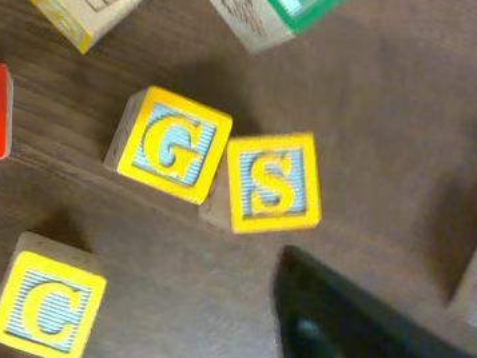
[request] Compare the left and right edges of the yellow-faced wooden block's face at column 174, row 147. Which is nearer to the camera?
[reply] The left edge.
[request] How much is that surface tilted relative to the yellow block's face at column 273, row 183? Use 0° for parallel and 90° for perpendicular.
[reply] 1°.
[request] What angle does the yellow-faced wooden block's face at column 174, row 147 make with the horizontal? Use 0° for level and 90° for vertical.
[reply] 1°.
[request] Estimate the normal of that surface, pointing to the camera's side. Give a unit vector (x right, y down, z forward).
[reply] [0.40, 0.06, -0.91]
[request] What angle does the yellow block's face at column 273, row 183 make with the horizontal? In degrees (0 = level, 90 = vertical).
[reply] 1°.
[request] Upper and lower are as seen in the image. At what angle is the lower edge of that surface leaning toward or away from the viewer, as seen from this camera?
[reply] 5° away from the viewer.
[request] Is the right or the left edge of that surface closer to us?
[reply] The left edge.
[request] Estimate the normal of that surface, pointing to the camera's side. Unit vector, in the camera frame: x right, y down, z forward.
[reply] [0.41, 0.07, -0.91]
